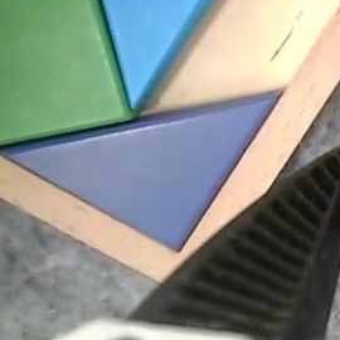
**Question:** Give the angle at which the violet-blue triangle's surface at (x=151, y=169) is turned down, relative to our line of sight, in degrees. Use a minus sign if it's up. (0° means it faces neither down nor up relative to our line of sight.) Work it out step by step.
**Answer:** Normal (right, down, forward): (-0.31, 0.34, -0.89)
Result: 21

